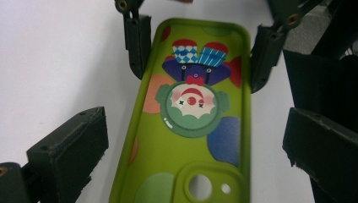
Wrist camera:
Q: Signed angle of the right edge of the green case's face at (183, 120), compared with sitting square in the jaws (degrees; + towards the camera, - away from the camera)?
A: 2
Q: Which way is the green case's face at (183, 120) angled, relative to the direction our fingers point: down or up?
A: up
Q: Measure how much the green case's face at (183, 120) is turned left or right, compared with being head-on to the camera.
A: 0°
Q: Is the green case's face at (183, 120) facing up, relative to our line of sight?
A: yes
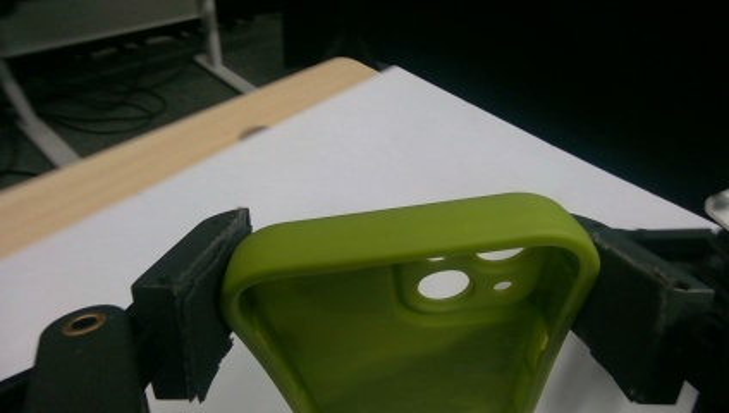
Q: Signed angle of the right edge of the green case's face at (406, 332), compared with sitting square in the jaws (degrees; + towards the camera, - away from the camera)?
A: -2
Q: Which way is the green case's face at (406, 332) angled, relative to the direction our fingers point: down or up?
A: down
